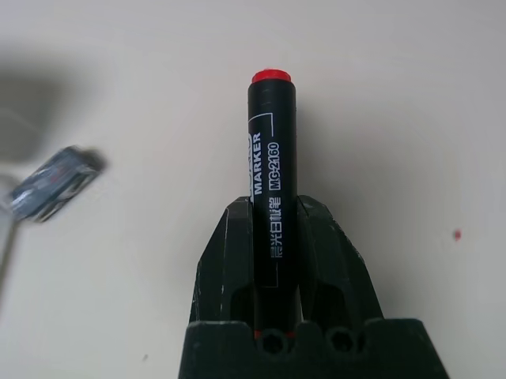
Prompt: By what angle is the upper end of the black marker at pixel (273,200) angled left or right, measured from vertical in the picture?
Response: 1 degree left

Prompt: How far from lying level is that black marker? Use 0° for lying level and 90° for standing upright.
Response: 5 degrees

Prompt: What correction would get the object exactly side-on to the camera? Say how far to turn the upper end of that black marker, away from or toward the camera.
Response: turn it 5 degrees toward the camera

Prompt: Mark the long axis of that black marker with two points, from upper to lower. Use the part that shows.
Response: (270,69) and (276,335)

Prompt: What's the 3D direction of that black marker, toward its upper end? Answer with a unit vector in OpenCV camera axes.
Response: x=-0.02, y=-0.99, z=0.11

